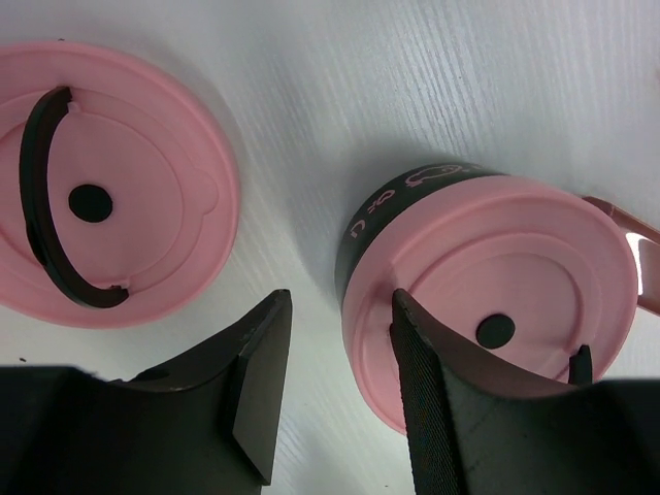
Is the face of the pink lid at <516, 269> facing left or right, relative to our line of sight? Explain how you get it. Normal (right, down, forward): x=0.12, y=0.43, z=-0.90
Result: right
